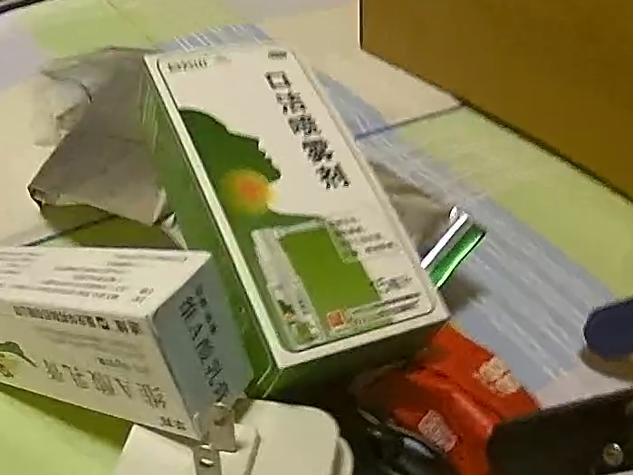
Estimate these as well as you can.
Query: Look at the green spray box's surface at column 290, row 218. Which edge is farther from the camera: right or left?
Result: Right.
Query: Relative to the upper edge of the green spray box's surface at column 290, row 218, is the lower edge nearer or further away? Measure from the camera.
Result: Nearer.
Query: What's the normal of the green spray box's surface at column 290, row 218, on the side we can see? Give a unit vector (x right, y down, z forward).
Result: x=0.29, y=-0.53, z=-0.79
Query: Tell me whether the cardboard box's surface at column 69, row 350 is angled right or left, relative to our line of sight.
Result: Left.
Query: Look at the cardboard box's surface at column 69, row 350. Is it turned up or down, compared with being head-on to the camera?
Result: Down.
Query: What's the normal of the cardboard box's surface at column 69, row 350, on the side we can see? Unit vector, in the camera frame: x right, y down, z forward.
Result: x=-0.45, y=0.49, z=-0.75
